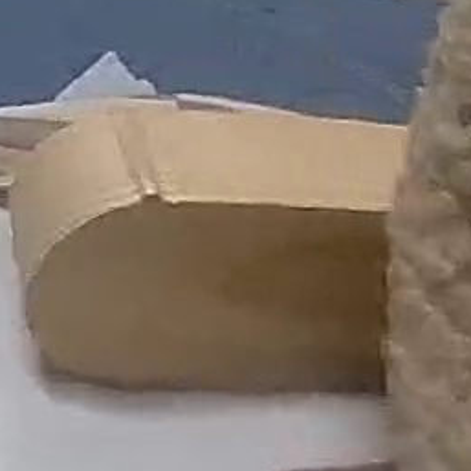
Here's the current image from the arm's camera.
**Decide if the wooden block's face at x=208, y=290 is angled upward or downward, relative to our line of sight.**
down

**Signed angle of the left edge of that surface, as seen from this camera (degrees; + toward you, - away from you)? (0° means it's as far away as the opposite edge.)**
8

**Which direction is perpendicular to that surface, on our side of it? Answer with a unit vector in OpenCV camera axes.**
x=0.13, y=0.55, z=-0.82

